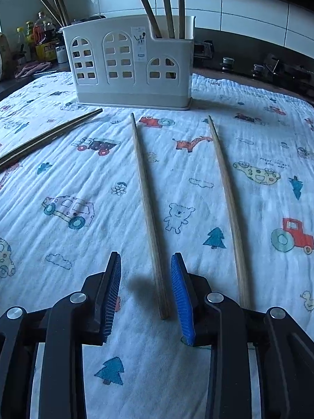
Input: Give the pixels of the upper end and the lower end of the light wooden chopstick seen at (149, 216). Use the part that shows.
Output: (131, 113) and (166, 318)
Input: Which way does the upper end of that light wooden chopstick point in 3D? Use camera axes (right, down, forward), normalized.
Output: [-0.15, -0.78, 0.60]
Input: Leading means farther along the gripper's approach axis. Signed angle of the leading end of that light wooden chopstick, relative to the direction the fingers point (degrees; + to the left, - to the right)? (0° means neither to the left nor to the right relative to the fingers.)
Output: 8
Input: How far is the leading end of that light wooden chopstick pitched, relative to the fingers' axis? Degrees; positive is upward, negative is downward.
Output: 36
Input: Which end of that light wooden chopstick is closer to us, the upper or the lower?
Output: lower
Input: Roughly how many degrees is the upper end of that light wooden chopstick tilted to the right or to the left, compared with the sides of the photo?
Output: left by 9°
